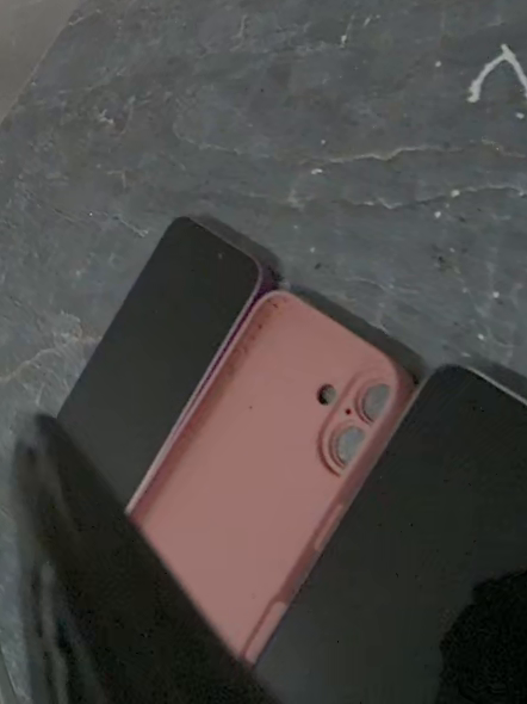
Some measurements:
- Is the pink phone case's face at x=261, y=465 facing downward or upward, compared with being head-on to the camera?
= up
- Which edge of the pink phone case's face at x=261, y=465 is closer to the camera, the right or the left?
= right
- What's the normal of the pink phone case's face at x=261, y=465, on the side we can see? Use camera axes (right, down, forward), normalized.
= (-0.61, -0.39, -0.69)
